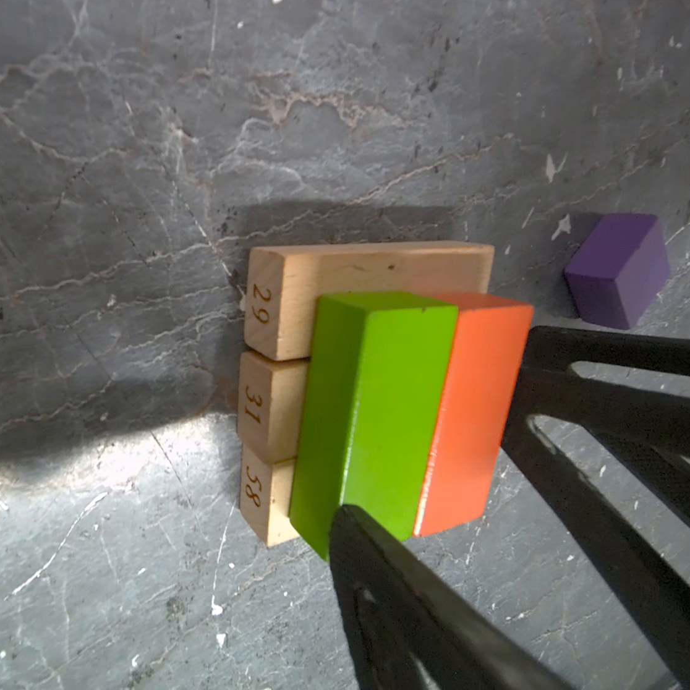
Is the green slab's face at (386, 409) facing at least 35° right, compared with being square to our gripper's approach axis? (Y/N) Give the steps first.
Normal (right, down, forward): [0.69, 0.29, -0.66]
Fingers: [-0.39, -0.53, 0.76]
Result: N
